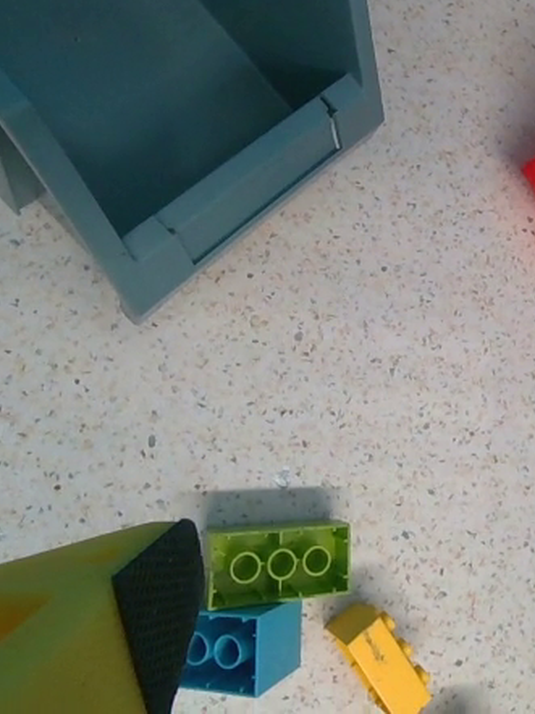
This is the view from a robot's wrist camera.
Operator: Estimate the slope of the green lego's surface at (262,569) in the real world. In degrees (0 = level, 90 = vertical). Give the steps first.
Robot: Normal (right, down, forward): x=0.28, y=-0.13, z=-0.95
Up: x=0.22, y=-0.12, z=-0.97
Result: 4 deg
